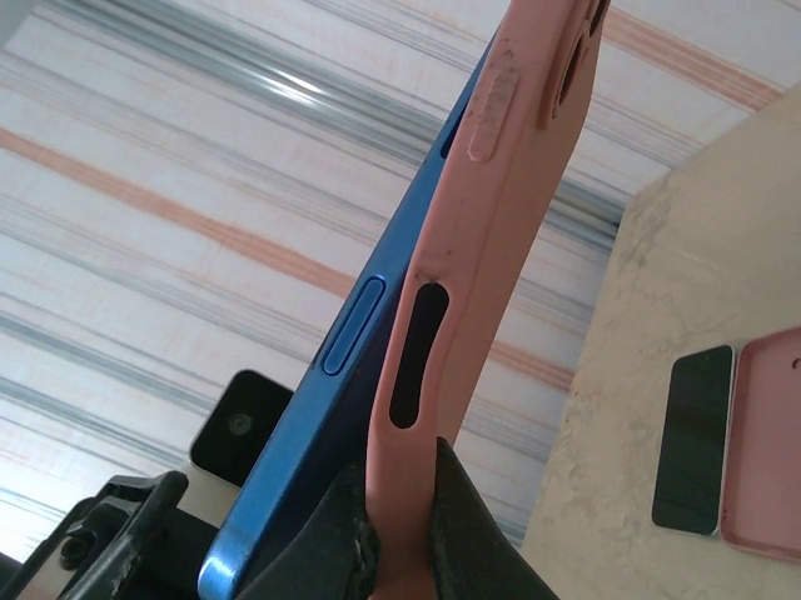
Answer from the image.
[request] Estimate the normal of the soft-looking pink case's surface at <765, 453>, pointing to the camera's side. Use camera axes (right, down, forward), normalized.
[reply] (-0.92, -0.39, -0.07)
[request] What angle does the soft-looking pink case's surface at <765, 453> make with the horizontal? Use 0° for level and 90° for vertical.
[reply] 2 degrees
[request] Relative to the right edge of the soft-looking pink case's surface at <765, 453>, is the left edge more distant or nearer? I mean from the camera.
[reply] More distant
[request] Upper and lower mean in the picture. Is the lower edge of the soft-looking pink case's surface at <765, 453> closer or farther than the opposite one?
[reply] Closer
